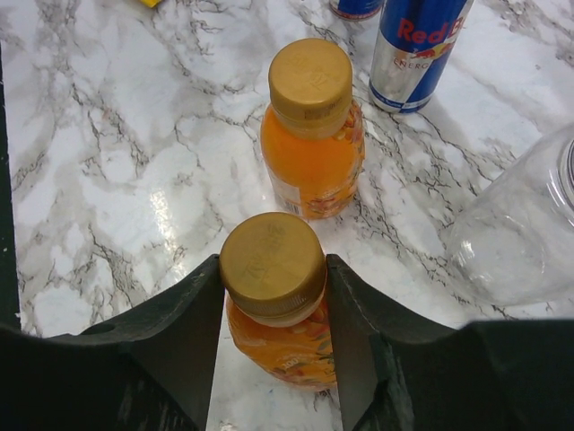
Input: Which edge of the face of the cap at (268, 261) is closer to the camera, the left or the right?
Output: The right edge.
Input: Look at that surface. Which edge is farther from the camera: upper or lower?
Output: The upper edge.
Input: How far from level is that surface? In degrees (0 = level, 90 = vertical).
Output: 13°.
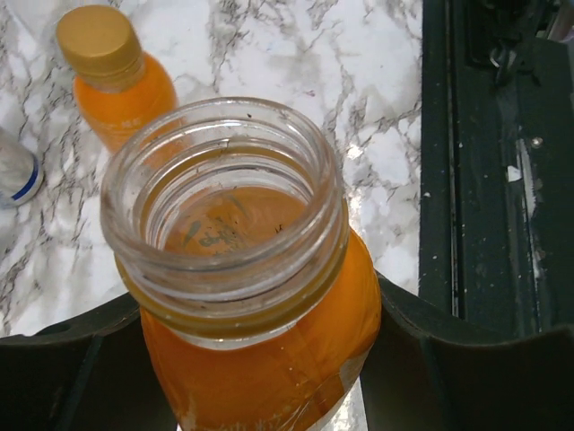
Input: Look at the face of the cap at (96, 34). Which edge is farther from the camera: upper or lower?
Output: The upper edge.
